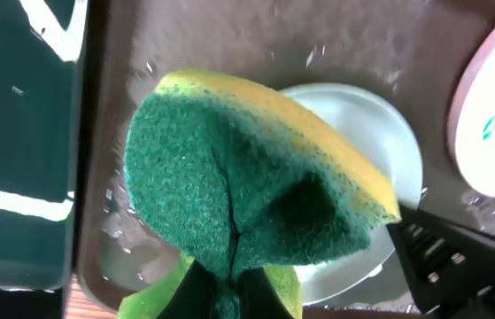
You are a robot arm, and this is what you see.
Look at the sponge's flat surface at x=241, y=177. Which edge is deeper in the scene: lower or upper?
Lower
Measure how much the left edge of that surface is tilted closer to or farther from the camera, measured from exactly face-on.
Farther by 8°
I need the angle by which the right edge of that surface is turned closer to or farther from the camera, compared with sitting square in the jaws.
Closer by 11°
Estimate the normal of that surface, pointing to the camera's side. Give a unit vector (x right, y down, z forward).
[-0.12, 0.13, -0.98]
